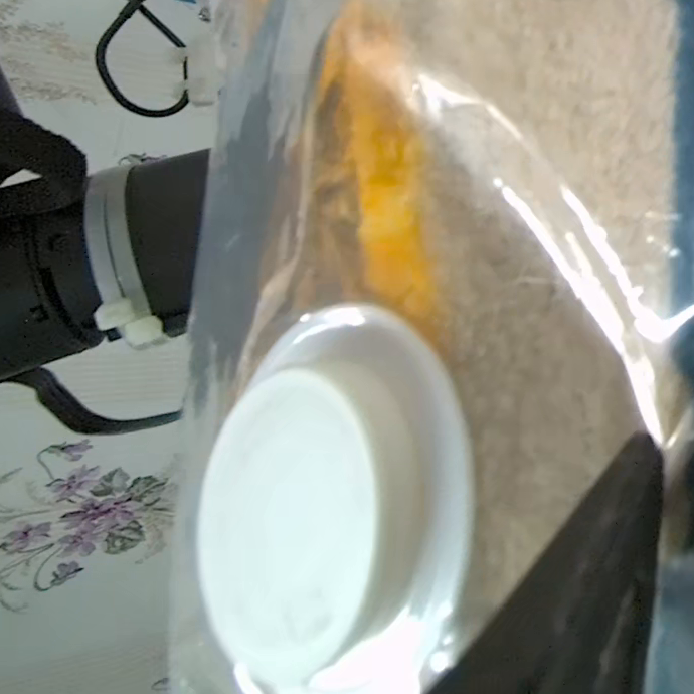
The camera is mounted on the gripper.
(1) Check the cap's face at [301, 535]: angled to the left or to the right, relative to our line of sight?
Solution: to the left
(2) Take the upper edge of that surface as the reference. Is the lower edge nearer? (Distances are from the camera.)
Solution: nope
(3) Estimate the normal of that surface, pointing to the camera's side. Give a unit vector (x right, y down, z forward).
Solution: (-0.81, 0.12, -0.58)
